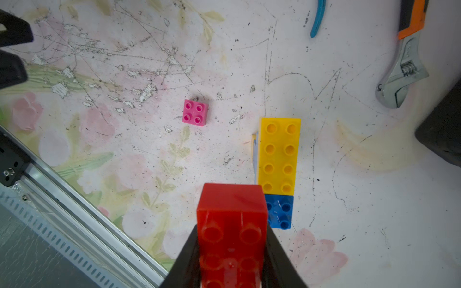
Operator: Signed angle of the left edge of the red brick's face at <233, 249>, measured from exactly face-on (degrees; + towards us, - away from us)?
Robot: -2
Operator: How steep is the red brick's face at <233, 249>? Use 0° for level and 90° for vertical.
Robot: 2 degrees
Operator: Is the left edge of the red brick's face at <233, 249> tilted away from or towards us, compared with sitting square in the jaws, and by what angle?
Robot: Away from us by 3 degrees
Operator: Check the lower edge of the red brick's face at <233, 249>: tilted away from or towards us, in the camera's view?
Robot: Away from us
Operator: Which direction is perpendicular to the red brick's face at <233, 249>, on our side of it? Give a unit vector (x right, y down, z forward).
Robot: (-0.04, 0.19, -0.98)
